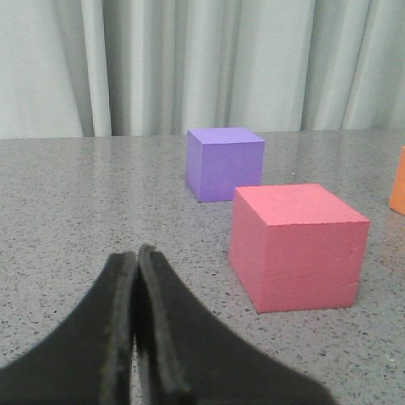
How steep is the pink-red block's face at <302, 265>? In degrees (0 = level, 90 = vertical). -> 90 degrees
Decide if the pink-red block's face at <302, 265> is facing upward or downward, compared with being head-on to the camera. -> down
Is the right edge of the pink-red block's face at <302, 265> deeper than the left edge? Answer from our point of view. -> yes
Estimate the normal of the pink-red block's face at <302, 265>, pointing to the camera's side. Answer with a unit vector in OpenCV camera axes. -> [0.20, 0.39, -0.90]
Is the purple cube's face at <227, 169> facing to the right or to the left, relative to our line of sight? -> right
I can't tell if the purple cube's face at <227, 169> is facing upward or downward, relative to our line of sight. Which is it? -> down
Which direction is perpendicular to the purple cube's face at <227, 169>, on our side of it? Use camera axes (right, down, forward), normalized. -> [0.24, 0.40, -0.88]
